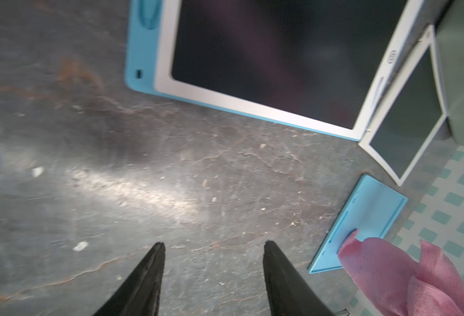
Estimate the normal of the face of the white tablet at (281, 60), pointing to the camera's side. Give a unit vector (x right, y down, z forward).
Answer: [0.50, 0.37, -0.78]
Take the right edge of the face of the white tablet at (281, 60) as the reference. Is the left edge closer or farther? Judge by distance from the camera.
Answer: closer
